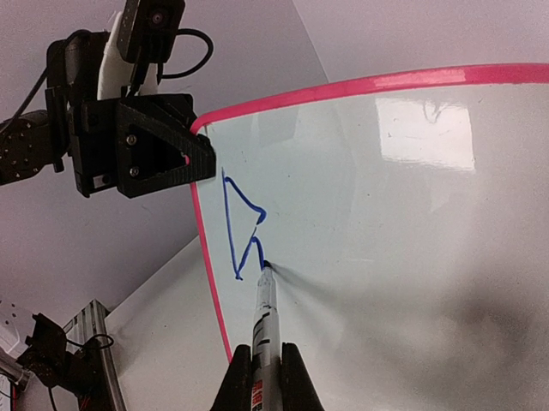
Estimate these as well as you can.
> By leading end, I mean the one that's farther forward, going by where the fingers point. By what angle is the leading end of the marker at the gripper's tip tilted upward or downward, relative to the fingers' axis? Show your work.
Ends: upper (266,260); lower (265,410)
Axis, lower to upper (right, down, forward): (-0.02, -0.27, 0.96)
Fingers: (-0.02, -0.44, 0.90)
Result: 11 degrees downward
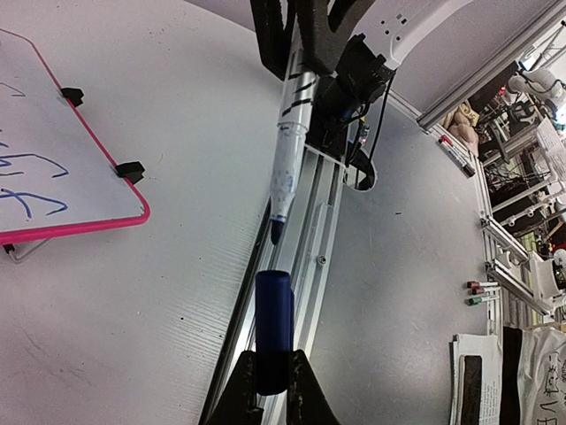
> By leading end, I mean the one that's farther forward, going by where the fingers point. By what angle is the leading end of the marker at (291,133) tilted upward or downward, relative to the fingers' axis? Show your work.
Ends: upper (305,22); lower (276,244)
Axis, lower to upper (right, down, forward): (0.13, -0.99, -0.03)
Fingers: (-0.02, -0.44, 0.90)
Result: 65 degrees upward
